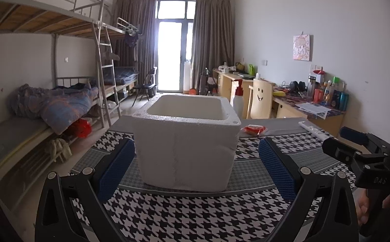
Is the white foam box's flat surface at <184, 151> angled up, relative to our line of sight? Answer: no
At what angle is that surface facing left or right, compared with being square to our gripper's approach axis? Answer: left by 2 deg
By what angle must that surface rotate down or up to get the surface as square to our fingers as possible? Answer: turn it down by 1 deg
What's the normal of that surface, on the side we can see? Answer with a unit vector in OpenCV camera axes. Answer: x=-0.04, y=0.41, z=-0.91
